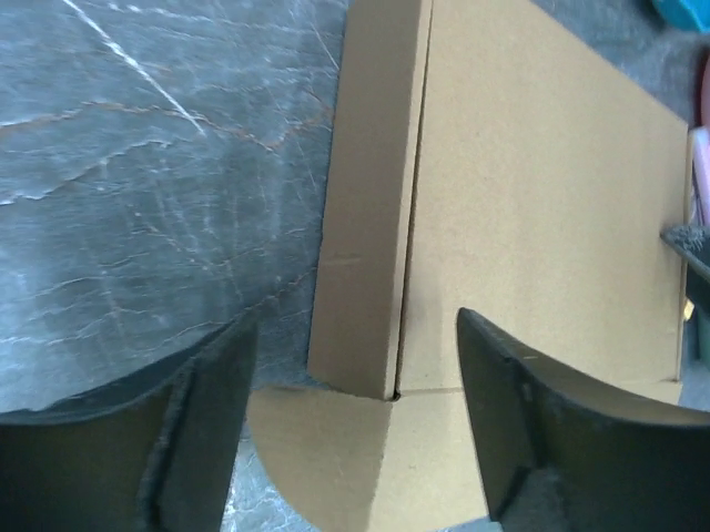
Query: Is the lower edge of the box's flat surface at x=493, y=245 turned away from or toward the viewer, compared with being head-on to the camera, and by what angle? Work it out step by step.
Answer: Normal (right, down, forward): x=0.56, y=-0.01, z=-0.83
Result: toward by 4°
